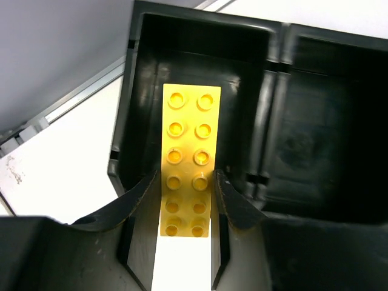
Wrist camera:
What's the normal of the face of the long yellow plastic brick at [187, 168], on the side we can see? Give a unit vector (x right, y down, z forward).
x=0.03, y=0.19, z=-0.98
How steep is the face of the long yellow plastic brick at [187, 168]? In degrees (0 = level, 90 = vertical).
9°.
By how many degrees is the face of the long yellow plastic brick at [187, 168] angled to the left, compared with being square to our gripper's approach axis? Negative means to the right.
-2
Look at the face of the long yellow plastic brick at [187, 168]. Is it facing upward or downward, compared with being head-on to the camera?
Downward.
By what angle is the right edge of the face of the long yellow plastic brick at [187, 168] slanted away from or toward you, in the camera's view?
0°.
